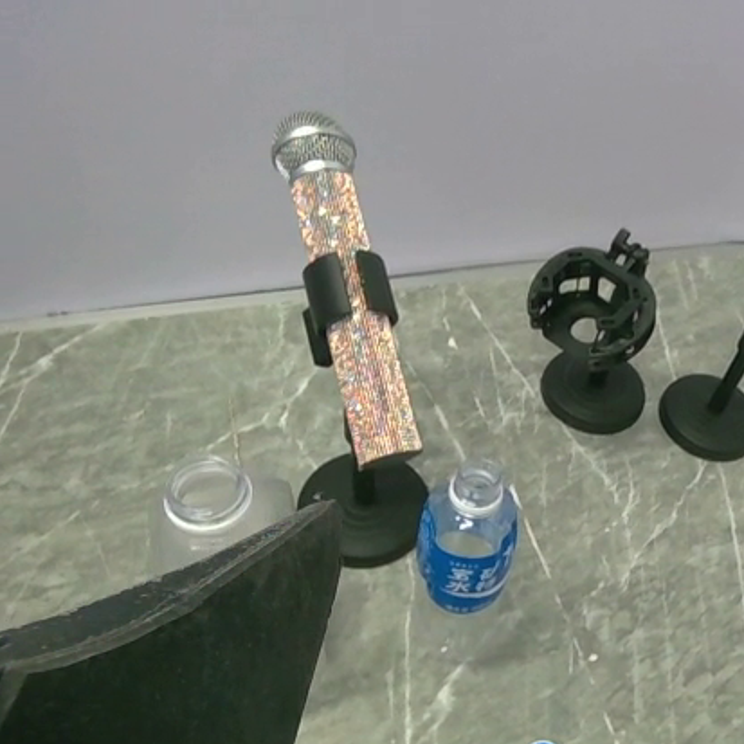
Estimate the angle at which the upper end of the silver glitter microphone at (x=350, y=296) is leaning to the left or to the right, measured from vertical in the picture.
14° to the left
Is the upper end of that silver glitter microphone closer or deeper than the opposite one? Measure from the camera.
deeper
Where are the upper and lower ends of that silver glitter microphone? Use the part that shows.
(x=303, y=111) and (x=393, y=460)
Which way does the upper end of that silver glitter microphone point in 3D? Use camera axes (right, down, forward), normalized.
(-0.22, -0.93, 0.30)
